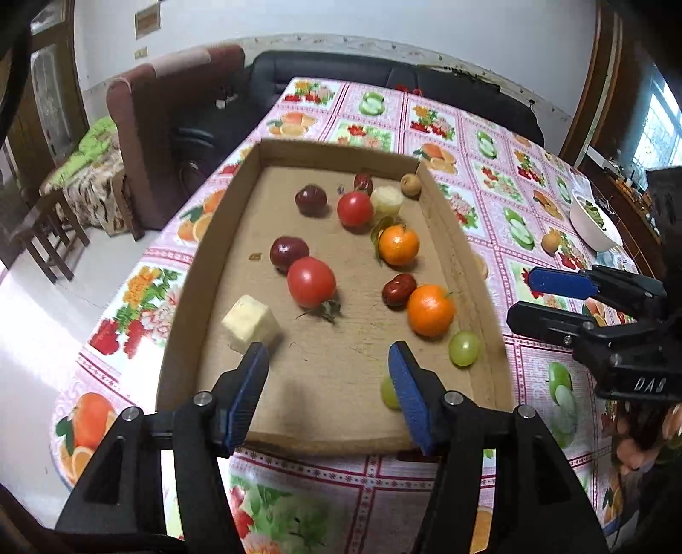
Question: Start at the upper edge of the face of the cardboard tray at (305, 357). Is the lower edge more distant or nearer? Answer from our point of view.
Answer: nearer

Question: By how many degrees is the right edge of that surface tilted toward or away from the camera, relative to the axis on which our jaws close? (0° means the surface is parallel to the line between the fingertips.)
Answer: 5 deg away from the camera

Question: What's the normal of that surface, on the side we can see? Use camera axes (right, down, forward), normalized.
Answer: [0.14, -0.61, -0.78]

